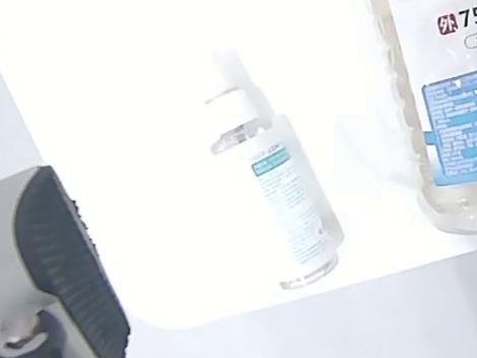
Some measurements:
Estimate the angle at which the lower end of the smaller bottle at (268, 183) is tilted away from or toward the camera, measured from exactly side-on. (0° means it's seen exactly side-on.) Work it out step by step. Ends: lower (316, 280); upper (218, 85)
Axis, upper to lower (right, down, forward): x=0.45, y=0.89, z=0.01
Result: Away by 3 degrees
